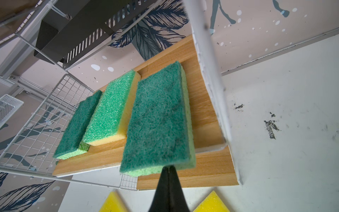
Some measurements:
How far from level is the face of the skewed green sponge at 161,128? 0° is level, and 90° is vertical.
3 deg
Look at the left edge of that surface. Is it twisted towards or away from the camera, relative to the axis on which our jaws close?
Away
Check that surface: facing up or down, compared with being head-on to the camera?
Up
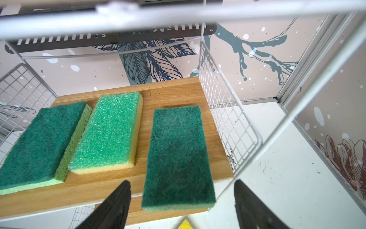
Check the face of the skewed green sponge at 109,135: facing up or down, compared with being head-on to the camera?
Up
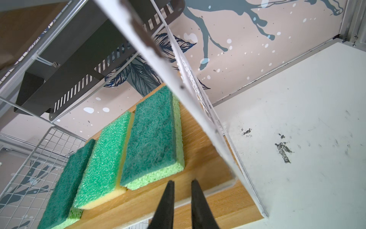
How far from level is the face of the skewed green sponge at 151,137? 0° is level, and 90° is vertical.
1 deg
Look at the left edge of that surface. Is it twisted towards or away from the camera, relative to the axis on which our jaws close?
Away
